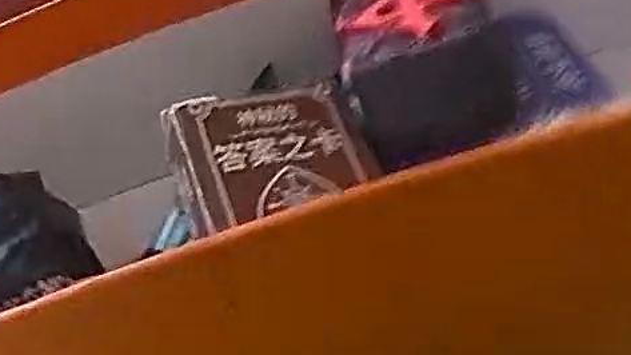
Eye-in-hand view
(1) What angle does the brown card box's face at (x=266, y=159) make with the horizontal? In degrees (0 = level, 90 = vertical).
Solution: 20°.
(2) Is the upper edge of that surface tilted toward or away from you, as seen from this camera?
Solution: Away from me.
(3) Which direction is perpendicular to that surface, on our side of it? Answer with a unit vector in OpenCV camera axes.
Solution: (0.02, -0.69, -0.73)
